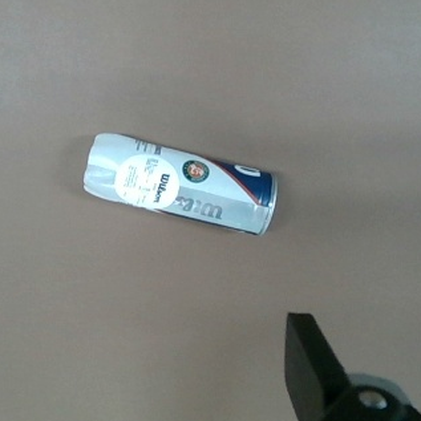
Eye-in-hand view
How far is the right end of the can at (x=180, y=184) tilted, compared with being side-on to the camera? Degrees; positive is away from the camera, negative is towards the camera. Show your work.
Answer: Ends: right (x=274, y=207); left (x=87, y=160)
Axis, left to right (right, down, forward): (0.96, 0.24, 0.15)
Result: 5
